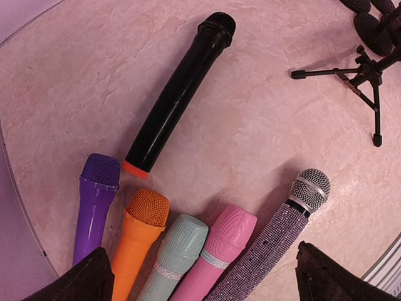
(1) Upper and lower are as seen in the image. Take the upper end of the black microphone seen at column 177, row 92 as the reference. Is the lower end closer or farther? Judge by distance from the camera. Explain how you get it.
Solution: Ends: lower column 132, row 174; upper column 227, row 14
Axis, upper to lower (right, down, forward): [-0.47, 0.88, -0.09]
Result: Closer
